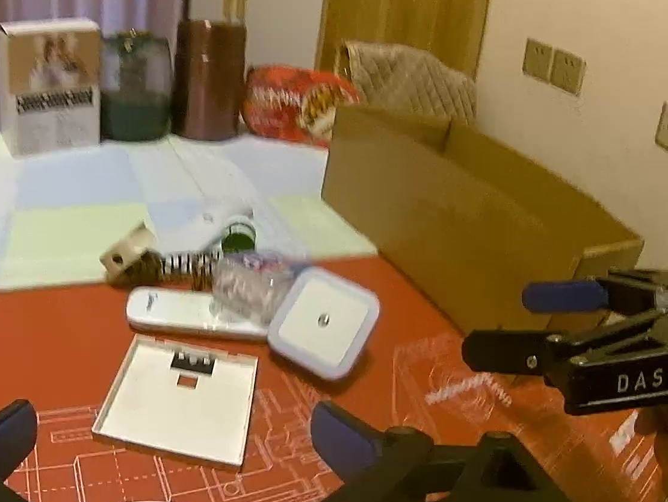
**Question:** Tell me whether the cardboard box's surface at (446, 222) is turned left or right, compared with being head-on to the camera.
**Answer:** Left

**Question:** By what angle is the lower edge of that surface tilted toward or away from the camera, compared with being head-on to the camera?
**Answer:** Away by 7°

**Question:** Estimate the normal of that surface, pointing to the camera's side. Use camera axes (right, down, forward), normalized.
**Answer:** (-0.82, 0.14, -0.56)

